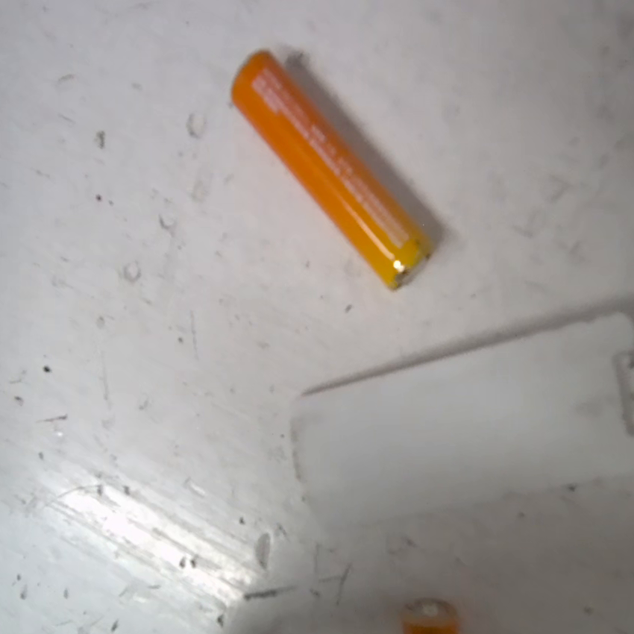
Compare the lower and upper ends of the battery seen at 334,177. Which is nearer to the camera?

The lower end.

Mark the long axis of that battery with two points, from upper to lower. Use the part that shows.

241,66 and 415,272

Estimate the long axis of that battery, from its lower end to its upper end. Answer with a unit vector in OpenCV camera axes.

(-0.66, -0.72, 0.20)

